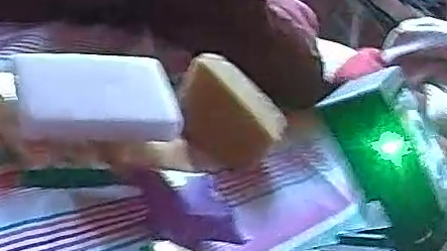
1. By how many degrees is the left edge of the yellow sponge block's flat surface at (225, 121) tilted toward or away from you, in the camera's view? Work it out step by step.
Normal (right, down, forward): (-0.29, 0.20, -0.94)
Result: Away from me by 17°
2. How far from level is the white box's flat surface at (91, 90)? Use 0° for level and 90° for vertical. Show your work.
Normal (right, down, forward): (0.39, -0.65, -0.65)
Up: (0.42, -0.79, -0.44)
Result: 14°
